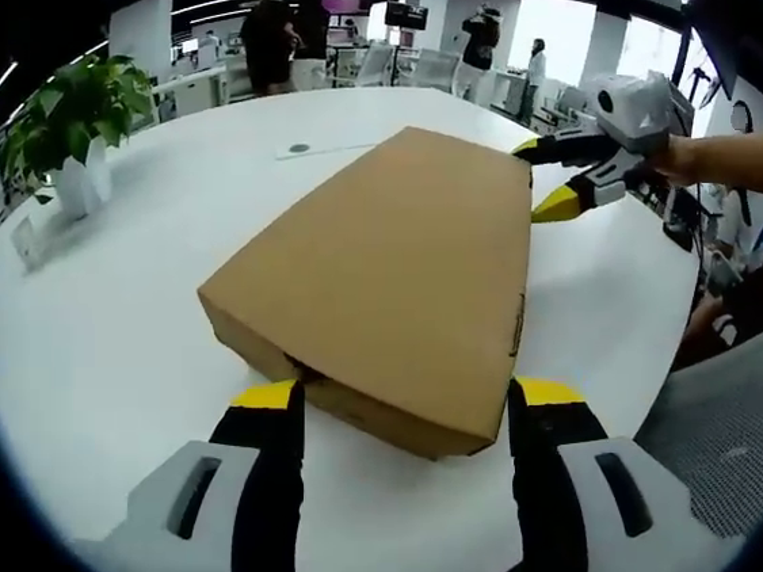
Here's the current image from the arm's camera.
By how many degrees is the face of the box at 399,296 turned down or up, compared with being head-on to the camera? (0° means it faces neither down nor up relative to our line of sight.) Up by 38°
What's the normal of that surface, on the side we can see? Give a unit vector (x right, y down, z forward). x=0.07, y=-0.64, z=-0.76
